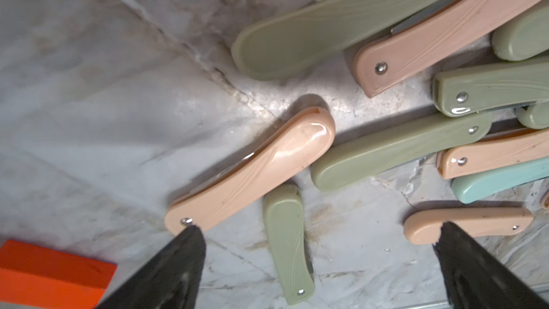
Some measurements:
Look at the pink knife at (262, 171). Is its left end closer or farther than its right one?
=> farther
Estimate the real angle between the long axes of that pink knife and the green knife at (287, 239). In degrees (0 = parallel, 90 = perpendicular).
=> 59°
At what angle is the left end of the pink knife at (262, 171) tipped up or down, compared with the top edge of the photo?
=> 36° down
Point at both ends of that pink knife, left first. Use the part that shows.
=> (170, 236) and (334, 119)
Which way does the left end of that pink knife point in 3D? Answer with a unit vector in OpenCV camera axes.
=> [-0.76, 0.50, 0.41]
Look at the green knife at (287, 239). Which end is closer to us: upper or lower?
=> upper
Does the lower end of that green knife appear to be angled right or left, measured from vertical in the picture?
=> right
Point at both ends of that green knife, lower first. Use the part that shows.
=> (300, 302) and (276, 185)
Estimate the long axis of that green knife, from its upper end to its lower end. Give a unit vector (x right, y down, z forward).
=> [0.17, 0.75, 0.64]
